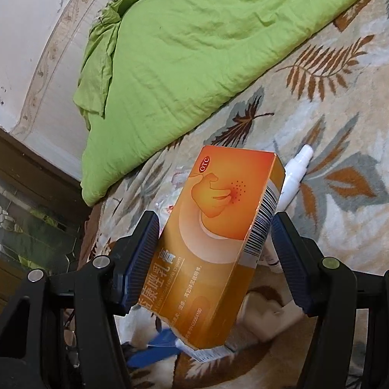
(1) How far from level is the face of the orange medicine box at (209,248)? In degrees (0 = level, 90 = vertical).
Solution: 25°
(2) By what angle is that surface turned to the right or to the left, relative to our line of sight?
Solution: 24° left
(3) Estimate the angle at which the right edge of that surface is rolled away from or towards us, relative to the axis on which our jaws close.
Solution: 23° towards
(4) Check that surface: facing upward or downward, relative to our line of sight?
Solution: up
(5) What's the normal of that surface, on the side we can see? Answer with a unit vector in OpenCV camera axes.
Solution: (-0.45, -0.37, -0.81)
